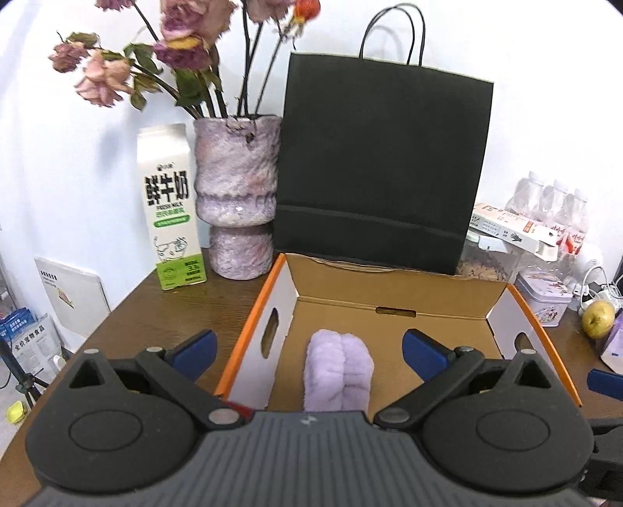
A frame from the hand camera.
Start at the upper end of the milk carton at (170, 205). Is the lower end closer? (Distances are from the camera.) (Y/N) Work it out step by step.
Ends: lower (184, 286); upper (162, 125)
Axis, upper to lower (right, down, forward): (-0.02, 0.90, 0.44)
Result: N

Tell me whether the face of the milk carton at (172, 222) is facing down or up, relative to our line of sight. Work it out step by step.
Normal (right, down, forward): (0.48, 0.43, -0.77)
Result: down

